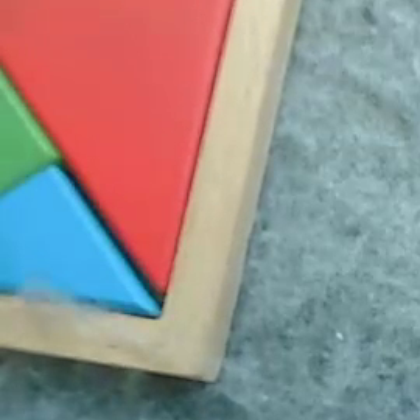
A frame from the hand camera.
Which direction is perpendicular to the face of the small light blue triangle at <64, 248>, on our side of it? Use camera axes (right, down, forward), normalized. x=-0.31, y=-0.30, z=-0.90
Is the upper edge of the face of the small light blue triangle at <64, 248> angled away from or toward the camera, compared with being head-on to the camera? away
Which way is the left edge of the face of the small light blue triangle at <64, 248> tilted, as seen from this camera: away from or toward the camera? away
